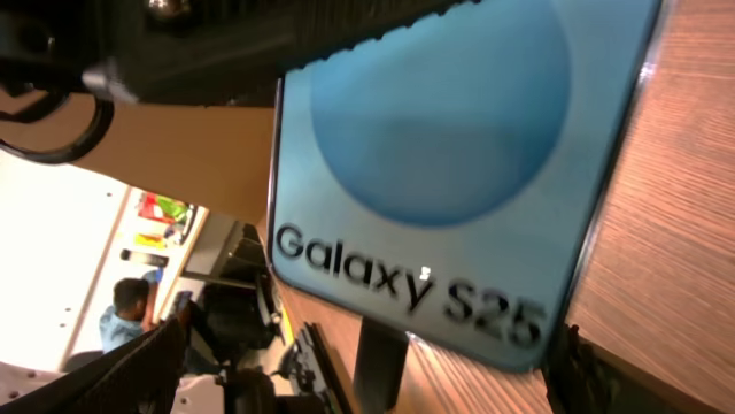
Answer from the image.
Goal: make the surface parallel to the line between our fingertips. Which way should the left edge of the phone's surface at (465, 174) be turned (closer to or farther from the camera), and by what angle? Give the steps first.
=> Normal (right, down, forward): x=-0.45, y=0.21, z=-0.87
Line between the fingertips: x=1.00, y=0.01, z=0.00
Result: Turn it 27° closer to the camera
